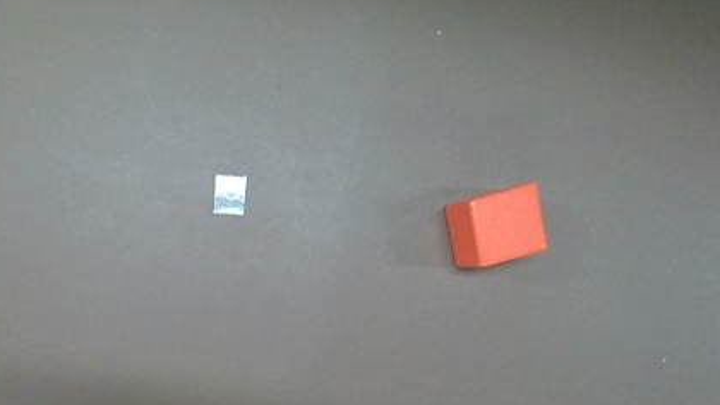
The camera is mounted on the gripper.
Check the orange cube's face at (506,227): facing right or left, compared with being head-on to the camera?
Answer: Right.
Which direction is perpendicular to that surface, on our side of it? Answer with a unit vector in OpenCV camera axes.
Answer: [0.23, -0.04, -0.97]
